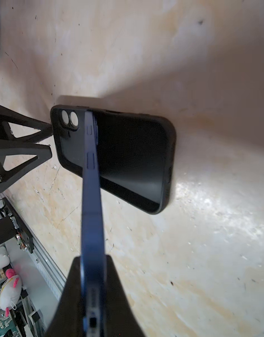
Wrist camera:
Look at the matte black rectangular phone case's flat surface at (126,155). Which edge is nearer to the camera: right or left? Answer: the right edge
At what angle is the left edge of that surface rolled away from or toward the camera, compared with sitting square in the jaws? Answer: away from the camera by 48°
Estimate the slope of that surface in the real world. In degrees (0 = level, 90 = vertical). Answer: 2°
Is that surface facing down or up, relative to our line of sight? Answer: down
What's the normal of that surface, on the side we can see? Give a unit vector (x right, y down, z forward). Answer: (-0.60, 0.36, -0.71)
